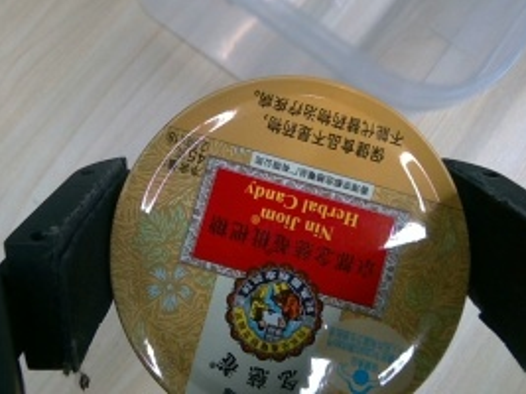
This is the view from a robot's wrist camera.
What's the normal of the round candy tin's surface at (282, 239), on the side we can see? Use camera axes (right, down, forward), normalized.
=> [0.04, 0.00, -1.00]
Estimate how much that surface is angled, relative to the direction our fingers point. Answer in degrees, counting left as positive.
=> 0
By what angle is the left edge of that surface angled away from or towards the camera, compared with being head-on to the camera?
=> Towards by 5 degrees.
